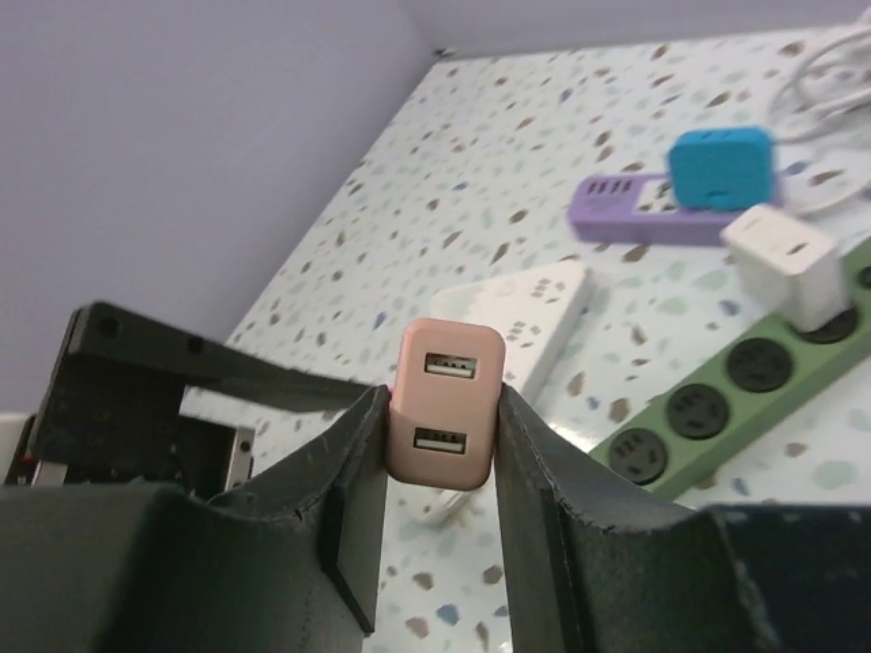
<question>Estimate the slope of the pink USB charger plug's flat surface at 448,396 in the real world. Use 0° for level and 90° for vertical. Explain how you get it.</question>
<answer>Normal (right, down, forward): [-0.05, -0.16, -0.99]
Up: [-0.54, -0.50, -0.68]
Result: 40 degrees</answer>
